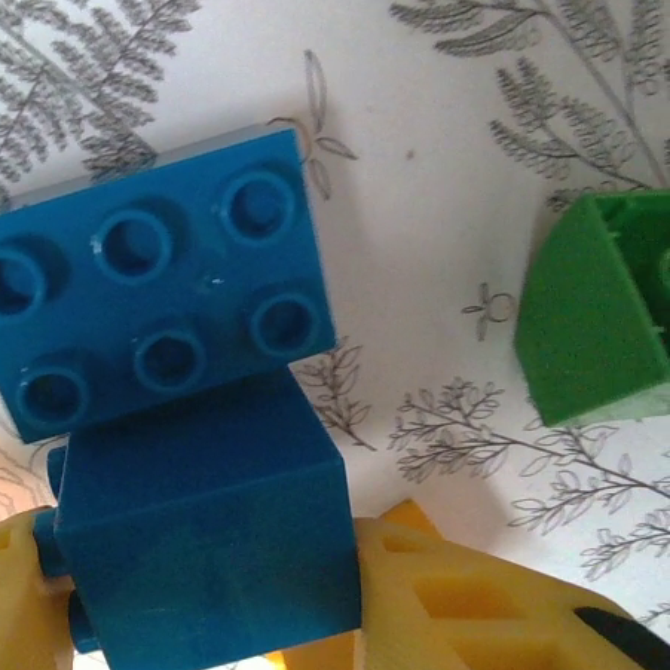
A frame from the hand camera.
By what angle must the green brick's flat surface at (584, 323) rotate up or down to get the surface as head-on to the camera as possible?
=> Turn it up by 7 degrees.
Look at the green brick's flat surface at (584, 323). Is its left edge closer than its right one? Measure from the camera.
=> No.
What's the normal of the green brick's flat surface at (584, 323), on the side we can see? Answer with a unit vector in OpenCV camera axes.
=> [-0.94, 0.08, -0.34]
